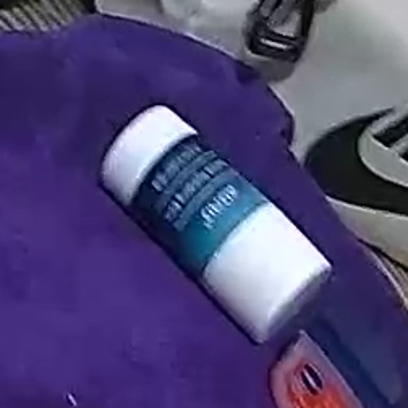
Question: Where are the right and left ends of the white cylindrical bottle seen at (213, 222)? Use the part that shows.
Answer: (302, 314) and (119, 135)

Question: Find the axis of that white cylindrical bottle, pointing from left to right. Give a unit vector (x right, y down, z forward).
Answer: [0.72, 0.65, -0.25]

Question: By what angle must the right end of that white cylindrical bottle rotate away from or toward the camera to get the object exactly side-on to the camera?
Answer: turn it away from the camera by 13 deg

